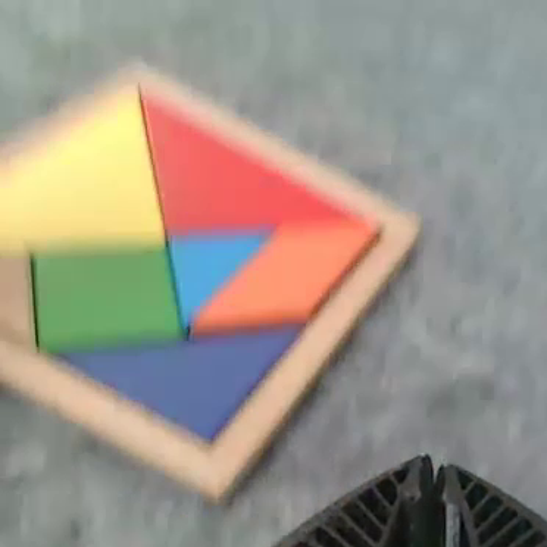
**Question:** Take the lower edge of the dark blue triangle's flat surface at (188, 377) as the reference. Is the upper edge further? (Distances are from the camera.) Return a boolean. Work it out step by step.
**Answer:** Normal (right, down, forward): [0.04, -0.59, -0.81]
Result: True

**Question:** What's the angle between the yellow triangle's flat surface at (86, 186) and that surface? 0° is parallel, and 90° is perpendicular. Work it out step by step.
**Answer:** Normal (right, down, forward): [0.04, -0.57, -0.82]
Other normal: [0.04, -0.59, -0.81]
Result: 1 deg.

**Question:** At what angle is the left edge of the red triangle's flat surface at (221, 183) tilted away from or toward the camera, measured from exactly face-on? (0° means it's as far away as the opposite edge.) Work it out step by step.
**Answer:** Normal (right, down, forward): [0.07, -0.57, -0.82]
Result: Toward the camera by 2 deg.

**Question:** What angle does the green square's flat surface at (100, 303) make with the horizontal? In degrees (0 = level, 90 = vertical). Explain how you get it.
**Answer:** Normal (right, down, forward): [0.05, -0.57, -0.82]
Up: [0.04, -0.58, -0.82]
Result: 0 deg.

